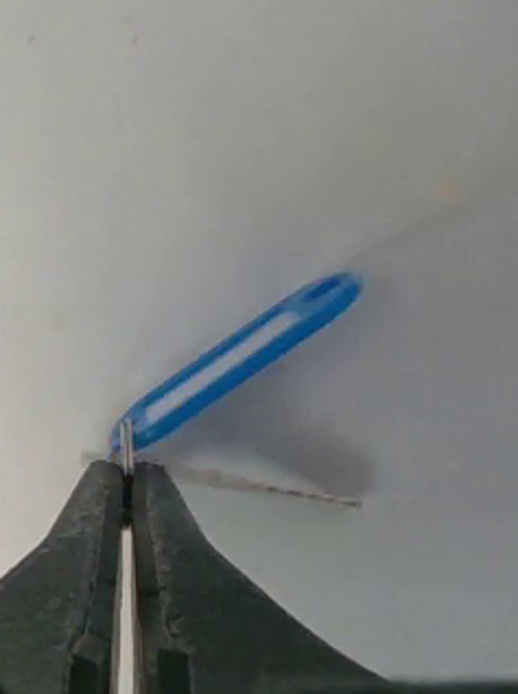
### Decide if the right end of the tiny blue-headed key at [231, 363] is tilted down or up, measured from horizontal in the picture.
Up.

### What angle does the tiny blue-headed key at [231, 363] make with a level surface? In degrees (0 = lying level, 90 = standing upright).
1°.

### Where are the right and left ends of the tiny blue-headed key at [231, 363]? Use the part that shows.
[357, 275] and [108, 448]

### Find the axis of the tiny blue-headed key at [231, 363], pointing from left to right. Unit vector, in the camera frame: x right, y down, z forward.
x=0.82, y=-0.57, z=0.01

